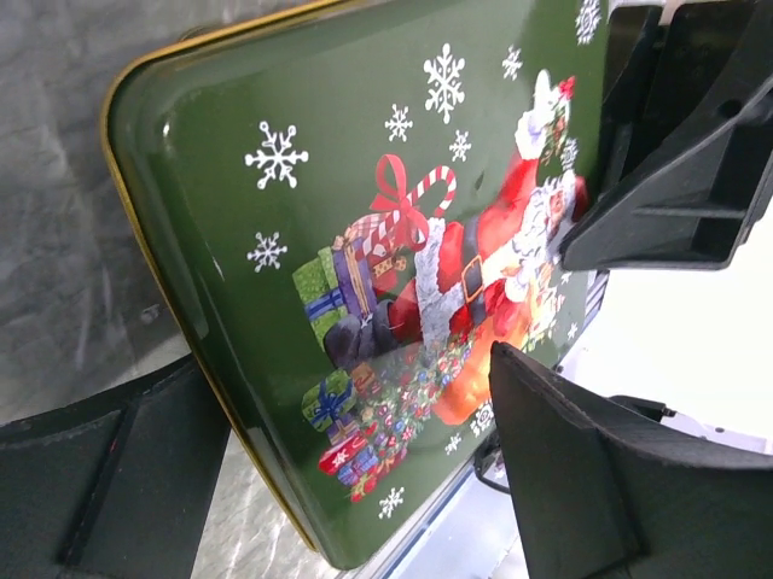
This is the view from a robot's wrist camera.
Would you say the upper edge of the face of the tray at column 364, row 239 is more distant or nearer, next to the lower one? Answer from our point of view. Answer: nearer
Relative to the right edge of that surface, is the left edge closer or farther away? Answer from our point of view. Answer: closer
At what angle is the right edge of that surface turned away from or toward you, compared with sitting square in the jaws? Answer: away from me by 42°
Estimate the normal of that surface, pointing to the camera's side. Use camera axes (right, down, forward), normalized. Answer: x=0.66, y=0.32, z=-0.67
